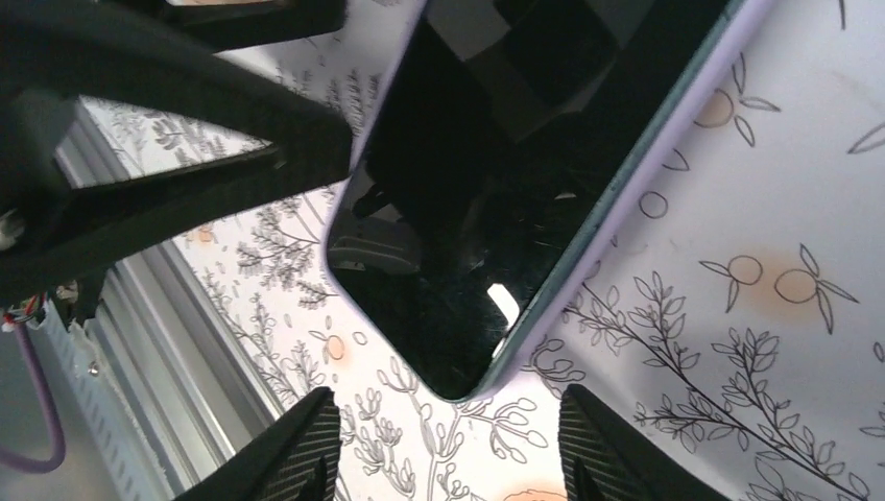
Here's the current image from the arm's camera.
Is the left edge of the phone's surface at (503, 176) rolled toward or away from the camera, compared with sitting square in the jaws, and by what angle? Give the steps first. Normal (right, down, forward): [-0.56, 0.06, -0.83]
Line between the fingertips: [1.00, -0.01, -0.04]
Result: 32° away
